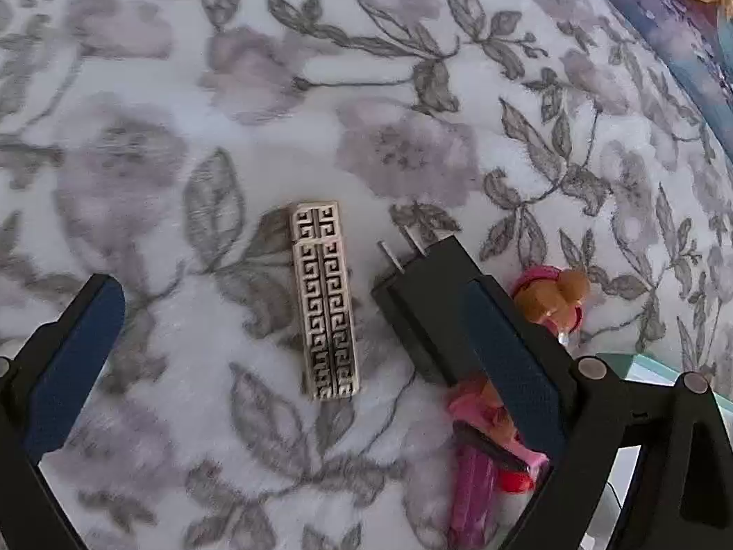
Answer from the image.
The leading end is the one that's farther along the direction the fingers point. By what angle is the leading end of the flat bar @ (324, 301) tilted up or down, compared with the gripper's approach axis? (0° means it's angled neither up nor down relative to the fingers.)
Up by 58 degrees
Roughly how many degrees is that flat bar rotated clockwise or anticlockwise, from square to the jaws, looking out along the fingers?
Anticlockwise by 5 degrees
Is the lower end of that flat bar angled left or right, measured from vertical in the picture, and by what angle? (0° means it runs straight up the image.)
Right by 5 degrees
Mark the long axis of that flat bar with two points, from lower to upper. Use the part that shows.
(332, 400) and (315, 201)
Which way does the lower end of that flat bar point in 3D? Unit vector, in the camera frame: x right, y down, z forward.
x=0.11, y=0.99, z=-0.01
